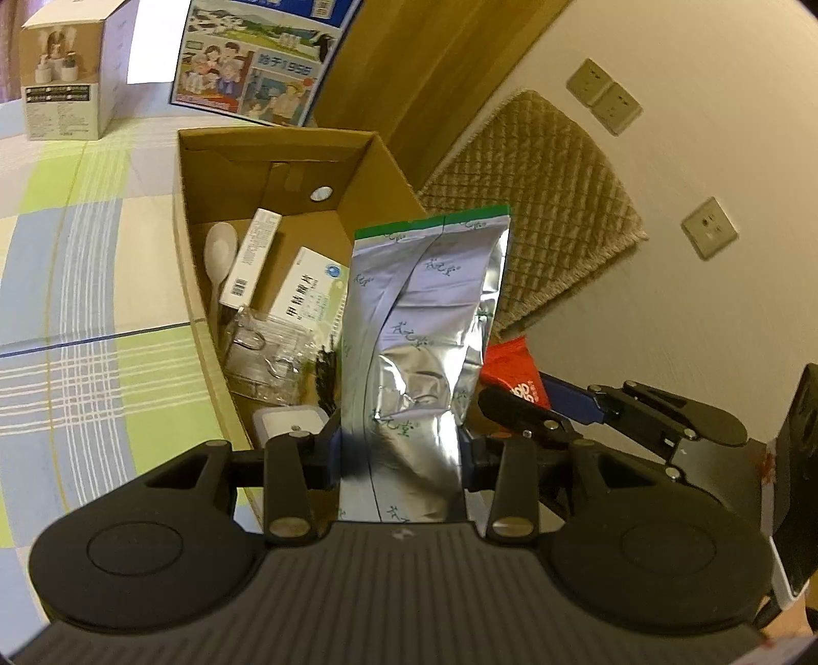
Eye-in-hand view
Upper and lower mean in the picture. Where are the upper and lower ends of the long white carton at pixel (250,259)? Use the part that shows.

(269,210) and (234,309)

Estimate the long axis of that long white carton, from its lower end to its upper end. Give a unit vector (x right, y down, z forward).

[0.02, -0.86, 0.51]

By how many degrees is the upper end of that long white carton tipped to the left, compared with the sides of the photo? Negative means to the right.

-19

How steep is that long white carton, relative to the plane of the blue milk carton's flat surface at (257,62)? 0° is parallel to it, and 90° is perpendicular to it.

85°

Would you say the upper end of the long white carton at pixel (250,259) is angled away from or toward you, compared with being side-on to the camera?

Away from me

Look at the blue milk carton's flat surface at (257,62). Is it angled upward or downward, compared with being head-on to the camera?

Downward

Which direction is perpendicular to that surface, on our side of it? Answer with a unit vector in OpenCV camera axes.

[0.05, 0.87, -0.48]

